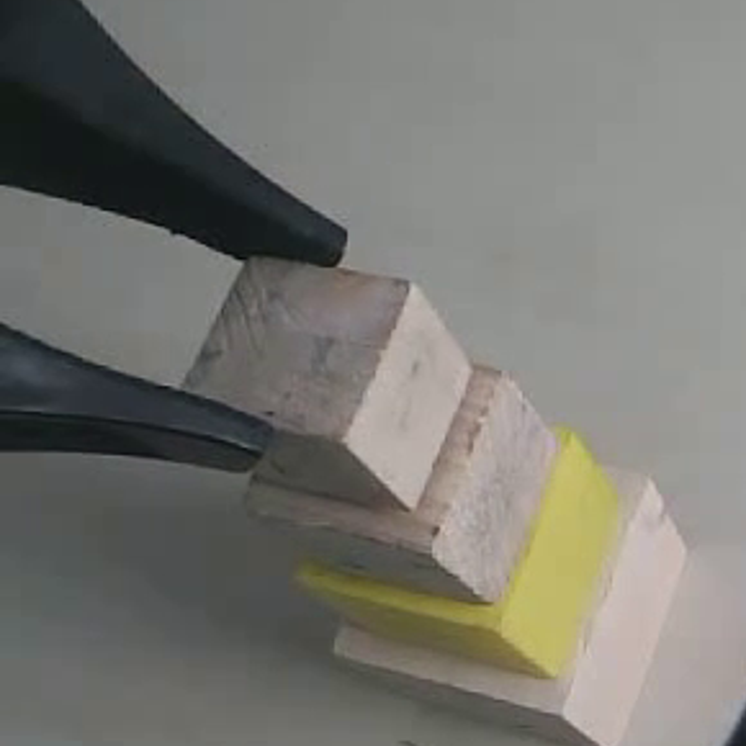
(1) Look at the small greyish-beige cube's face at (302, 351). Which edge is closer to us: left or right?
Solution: right
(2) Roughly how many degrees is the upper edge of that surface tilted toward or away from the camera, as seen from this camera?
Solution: away by 29 degrees
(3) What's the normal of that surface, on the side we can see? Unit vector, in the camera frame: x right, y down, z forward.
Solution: (-0.39, -0.42, -0.82)
